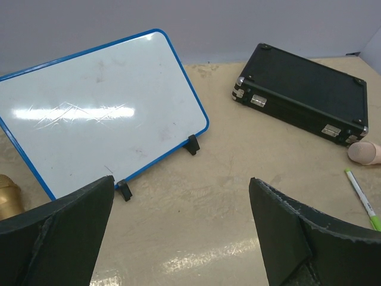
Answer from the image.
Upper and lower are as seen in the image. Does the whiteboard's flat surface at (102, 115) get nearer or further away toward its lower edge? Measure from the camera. Nearer.
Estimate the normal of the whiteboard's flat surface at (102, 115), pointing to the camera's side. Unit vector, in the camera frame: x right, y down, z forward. x=0.47, y=-0.09, z=-0.88
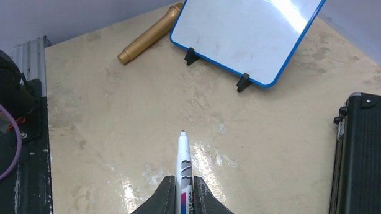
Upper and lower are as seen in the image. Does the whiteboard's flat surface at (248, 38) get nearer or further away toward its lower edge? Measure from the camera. Nearer.
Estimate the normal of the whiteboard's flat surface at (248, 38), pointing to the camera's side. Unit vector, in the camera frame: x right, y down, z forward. x=-0.53, y=-0.18, z=-0.83
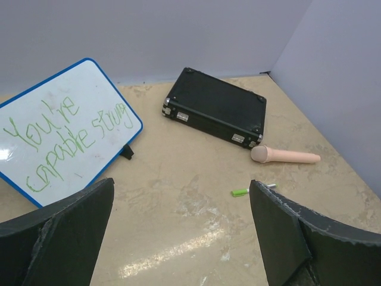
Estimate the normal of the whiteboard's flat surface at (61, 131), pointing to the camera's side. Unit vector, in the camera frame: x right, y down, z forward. x=0.73, y=-0.18, z=-0.67
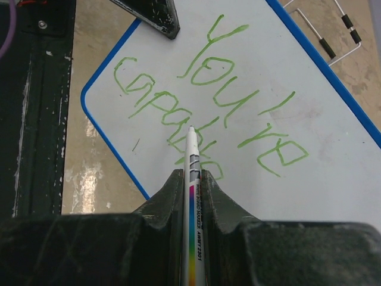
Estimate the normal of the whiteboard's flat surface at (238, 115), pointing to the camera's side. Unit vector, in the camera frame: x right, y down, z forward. x=-0.38, y=0.15, z=-0.91
